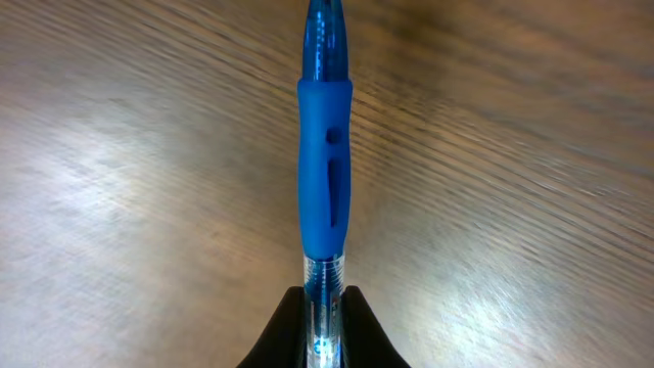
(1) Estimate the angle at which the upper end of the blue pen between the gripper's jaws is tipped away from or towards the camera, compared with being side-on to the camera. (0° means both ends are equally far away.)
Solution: 16° towards
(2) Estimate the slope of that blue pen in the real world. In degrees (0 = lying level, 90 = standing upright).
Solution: 10°
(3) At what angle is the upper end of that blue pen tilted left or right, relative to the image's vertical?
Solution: 1° right
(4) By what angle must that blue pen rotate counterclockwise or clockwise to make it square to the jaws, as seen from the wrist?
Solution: 0°
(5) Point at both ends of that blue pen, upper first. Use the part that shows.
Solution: [325, 0] and [322, 367]
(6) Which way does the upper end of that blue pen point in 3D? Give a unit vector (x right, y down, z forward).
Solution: x=0.01, y=-0.98, z=-0.21
